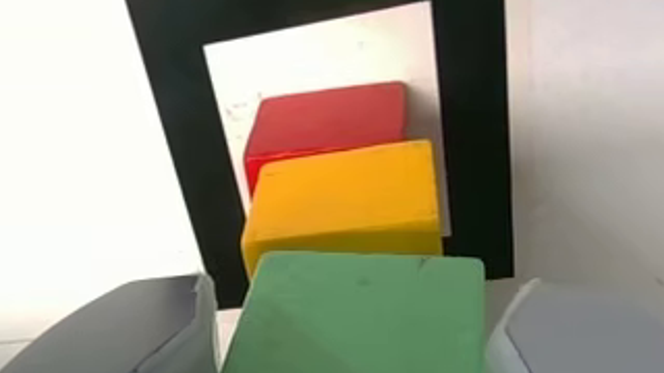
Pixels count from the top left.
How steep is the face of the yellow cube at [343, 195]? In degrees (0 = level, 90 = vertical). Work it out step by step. Normal (right, down, forward): (-0.17, -0.87, -0.46)
Up: (-0.04, 0.45, -0.89)
Result: 89 degrees
